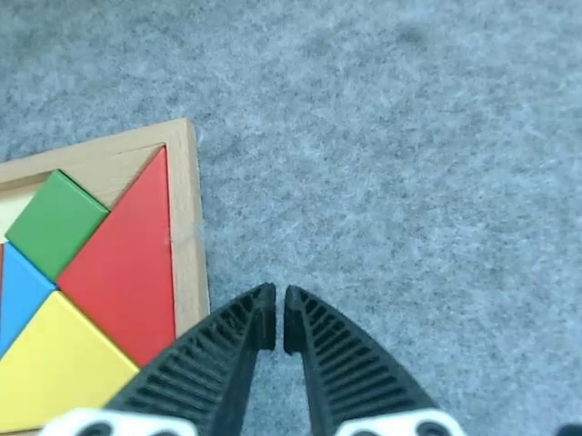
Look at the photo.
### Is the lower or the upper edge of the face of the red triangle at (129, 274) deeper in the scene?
The upper edge

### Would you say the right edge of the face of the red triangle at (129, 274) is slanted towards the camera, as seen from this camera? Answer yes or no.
Yes

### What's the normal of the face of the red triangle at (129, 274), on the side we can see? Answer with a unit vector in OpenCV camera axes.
x=-0.20, y=-0.25, z=-0.95

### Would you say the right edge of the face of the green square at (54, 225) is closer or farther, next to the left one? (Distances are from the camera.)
Closer

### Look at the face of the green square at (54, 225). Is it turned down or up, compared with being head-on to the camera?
Up

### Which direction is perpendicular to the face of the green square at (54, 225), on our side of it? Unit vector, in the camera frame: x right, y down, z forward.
x=-0.22, y=-0.26, z=-0.94

